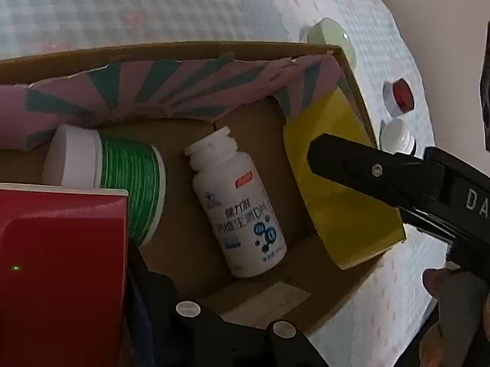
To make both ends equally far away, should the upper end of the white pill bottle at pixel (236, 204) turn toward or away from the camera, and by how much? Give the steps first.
Ends: upper (205, 136); lower (262, 273)
Axis, lower to upper (right, down, forward): (-0.42, -0.90, -0.10)
Result: turn it 9 deg away from the camera
